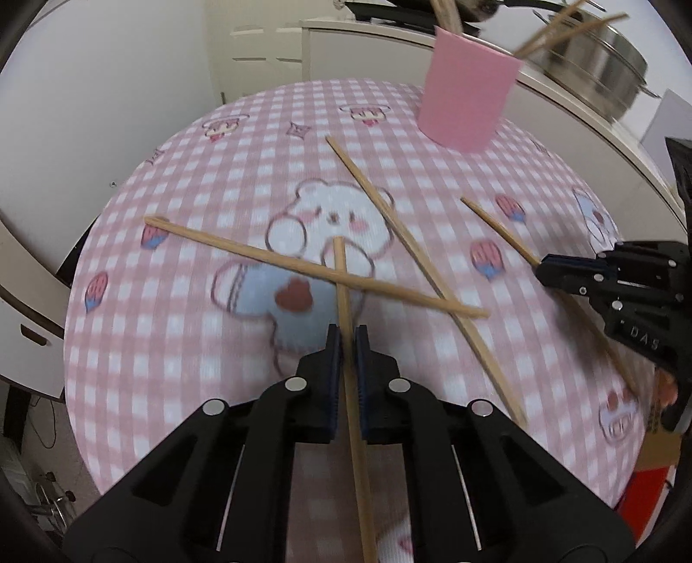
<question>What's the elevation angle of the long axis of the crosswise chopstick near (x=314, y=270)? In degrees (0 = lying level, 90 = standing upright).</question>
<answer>0 deg</answer>
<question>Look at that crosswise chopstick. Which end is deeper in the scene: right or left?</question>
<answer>the left end</answer>
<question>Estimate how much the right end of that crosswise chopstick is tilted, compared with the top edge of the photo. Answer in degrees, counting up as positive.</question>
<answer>-16</answer>
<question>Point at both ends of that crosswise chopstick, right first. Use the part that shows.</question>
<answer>(x=488, y=317) and (x=143, y=219)</answer>
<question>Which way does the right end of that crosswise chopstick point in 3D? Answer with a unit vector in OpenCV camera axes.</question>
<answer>x=0.96, y=0.27, z=-0.10</answer>
